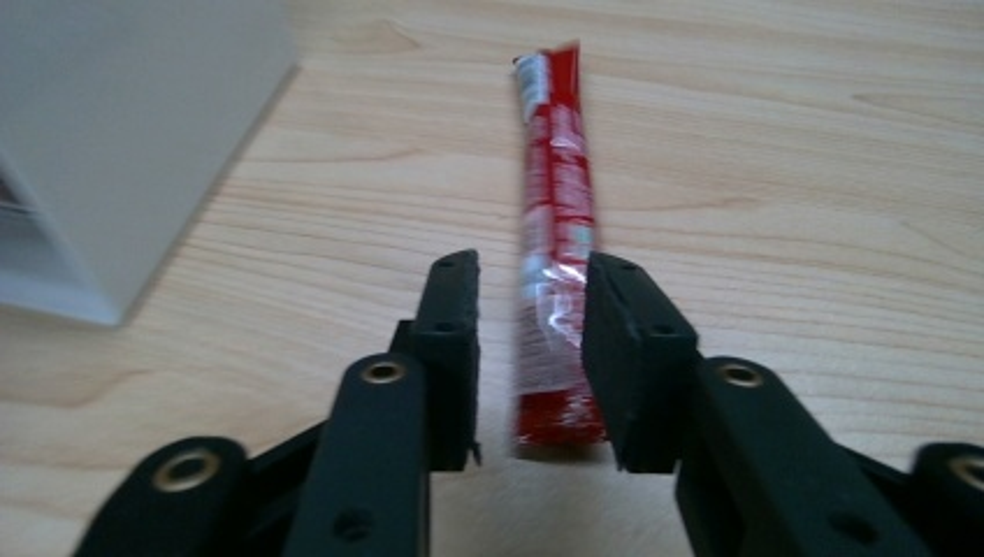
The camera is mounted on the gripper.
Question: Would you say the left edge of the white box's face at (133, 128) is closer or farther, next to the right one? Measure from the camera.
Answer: Closer.

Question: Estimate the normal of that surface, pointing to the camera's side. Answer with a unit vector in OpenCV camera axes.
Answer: x=0.98, y=0.16, z=-0.12

